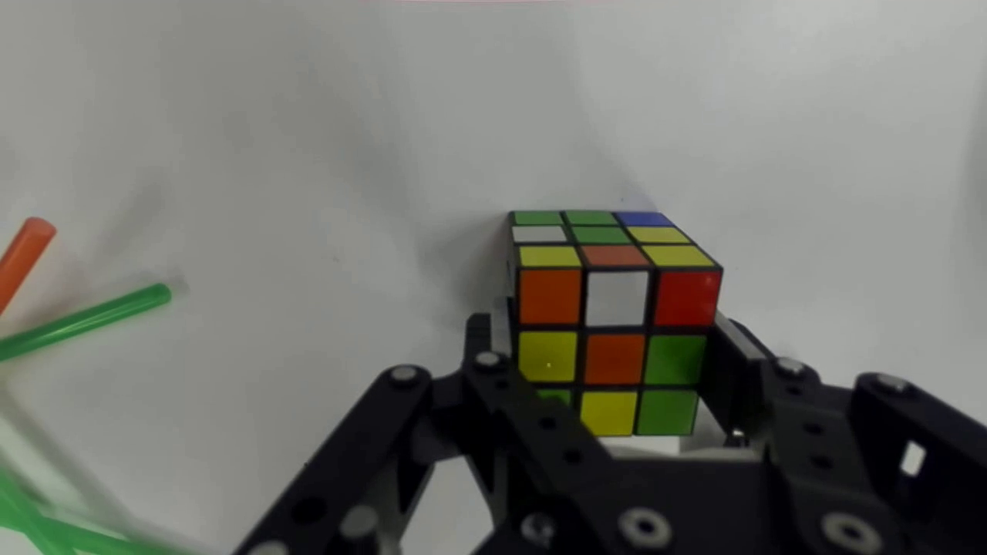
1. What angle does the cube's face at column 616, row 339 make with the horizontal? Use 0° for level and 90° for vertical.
2 deg.
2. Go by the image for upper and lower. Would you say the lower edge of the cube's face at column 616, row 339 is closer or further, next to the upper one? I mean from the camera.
Further.
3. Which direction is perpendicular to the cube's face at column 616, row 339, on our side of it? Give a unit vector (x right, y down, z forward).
(0.05, 0.38, -0.93)
